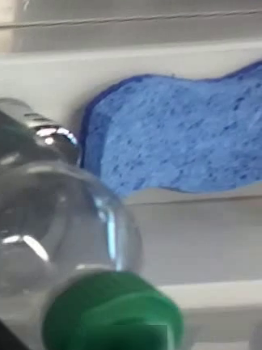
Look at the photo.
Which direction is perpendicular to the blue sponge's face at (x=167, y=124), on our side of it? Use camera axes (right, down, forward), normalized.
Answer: [0.59, 0.33, -0.73]
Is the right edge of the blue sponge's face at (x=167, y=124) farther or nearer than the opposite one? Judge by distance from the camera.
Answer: farther
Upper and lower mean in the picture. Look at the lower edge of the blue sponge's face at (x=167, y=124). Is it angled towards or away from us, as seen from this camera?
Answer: away
